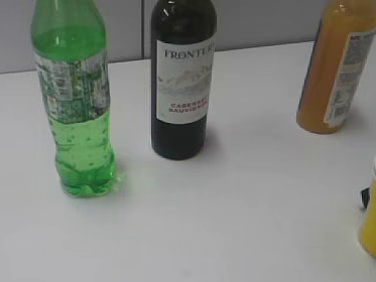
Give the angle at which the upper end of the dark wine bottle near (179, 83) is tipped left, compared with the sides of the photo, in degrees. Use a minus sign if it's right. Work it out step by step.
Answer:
Ends: upper (184, 0); lower (175, 158)
Result: -3
